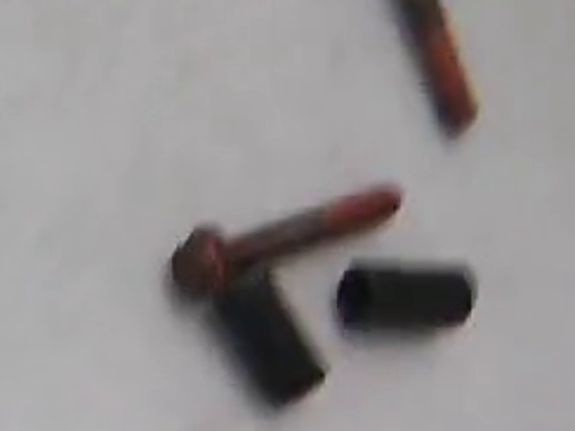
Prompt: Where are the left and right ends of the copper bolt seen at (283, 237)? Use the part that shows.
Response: (173, 276) and (401, 196)

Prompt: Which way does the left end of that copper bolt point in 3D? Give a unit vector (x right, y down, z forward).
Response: [-0.81, 0.26, -0.52]

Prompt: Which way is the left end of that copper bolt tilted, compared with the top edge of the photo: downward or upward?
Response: Down

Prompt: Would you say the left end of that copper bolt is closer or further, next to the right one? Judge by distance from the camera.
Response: Closer

